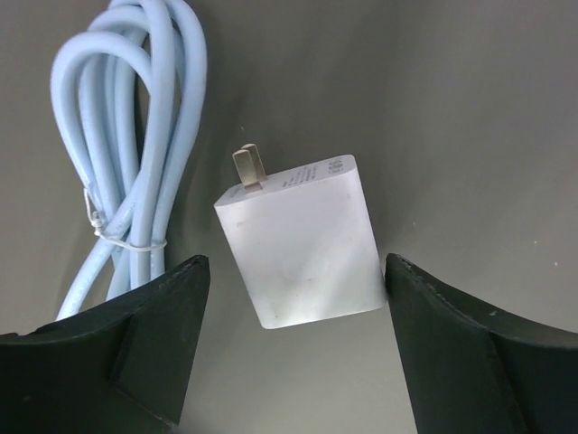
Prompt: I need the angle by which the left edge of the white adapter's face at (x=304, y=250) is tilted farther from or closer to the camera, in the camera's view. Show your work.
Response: Normal (right, down, forward): (-0.11, 0.37, -0.92)
Result: farther from the camera by 5 degrees

